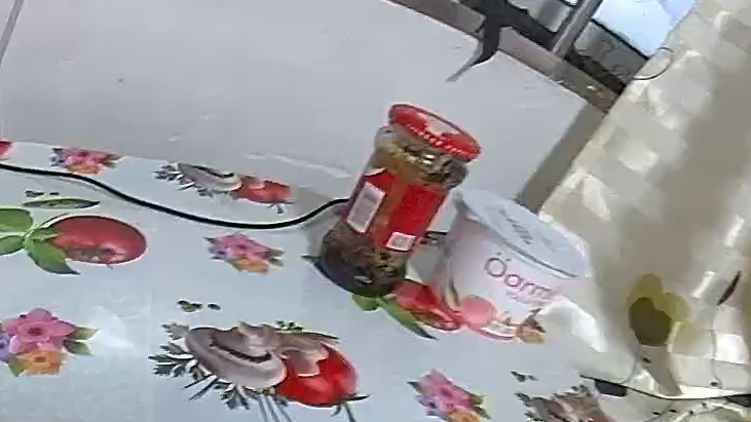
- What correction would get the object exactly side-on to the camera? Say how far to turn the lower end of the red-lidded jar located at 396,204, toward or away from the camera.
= turn it 19° toward the camera
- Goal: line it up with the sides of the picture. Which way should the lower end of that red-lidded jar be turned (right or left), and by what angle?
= turn it 26° right
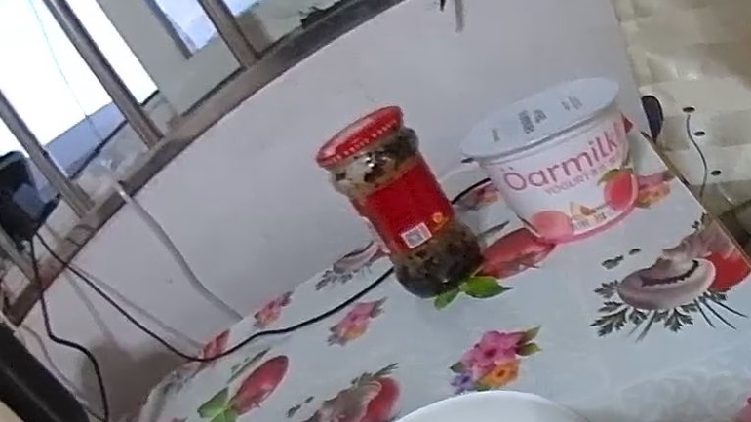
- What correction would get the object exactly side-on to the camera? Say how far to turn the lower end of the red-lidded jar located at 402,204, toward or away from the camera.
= turn it 19° toward the camera
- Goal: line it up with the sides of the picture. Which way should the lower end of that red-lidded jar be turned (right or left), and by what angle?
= turn it 33° left
